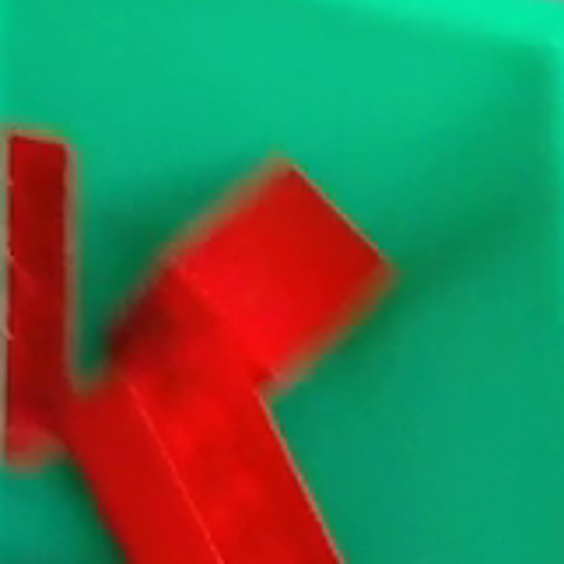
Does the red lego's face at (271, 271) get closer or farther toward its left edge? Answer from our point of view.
closer
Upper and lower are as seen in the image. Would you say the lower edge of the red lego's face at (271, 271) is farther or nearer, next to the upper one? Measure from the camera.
nearer
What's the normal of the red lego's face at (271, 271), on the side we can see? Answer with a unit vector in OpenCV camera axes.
[0.48, -0.45, -0.76]
